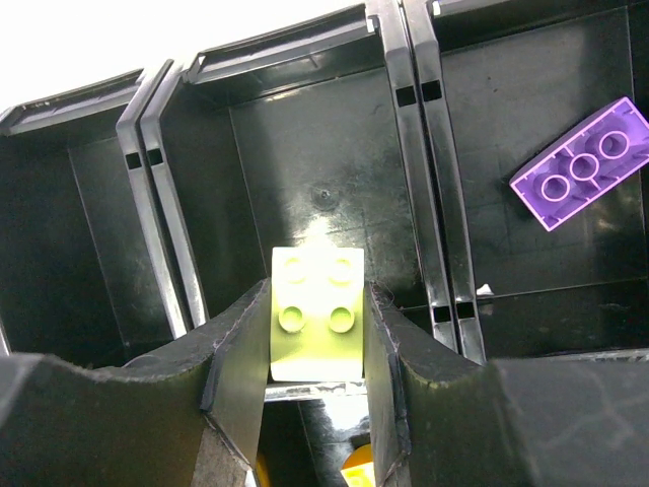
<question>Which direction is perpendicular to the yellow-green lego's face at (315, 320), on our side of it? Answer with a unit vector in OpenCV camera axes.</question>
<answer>(-0.05, -0.15, -0.99)</answer>
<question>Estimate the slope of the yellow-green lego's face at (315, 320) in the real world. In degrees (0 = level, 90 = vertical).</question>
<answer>24°</answer>
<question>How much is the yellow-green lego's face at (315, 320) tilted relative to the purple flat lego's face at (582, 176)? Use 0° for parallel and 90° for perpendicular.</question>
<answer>19°</answer>
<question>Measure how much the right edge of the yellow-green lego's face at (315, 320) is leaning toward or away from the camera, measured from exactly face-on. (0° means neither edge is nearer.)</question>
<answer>Toward the camera by 4°</answer>
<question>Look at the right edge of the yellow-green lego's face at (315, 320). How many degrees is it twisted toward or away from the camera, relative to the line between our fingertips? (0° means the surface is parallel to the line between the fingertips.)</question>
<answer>Toward the camera by 1°</answer>
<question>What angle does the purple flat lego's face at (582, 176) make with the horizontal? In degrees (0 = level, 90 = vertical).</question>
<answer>11°</answer>
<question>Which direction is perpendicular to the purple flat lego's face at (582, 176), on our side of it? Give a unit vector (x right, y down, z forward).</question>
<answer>(-0.29, 0.08, -0.95)</answer>
